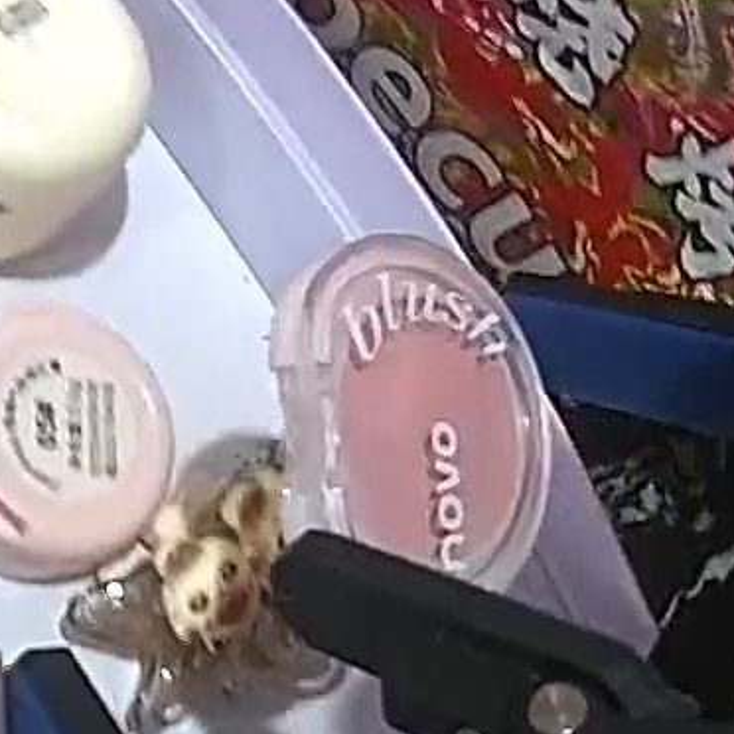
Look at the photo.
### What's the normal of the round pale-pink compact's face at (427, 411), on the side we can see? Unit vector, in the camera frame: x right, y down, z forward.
x=0.61, y=-0.22, z=-0.76

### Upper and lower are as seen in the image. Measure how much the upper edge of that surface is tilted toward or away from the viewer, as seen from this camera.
Away by 14°.

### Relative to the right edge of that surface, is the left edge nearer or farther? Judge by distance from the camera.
Nearer.

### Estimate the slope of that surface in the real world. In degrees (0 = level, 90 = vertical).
5°.

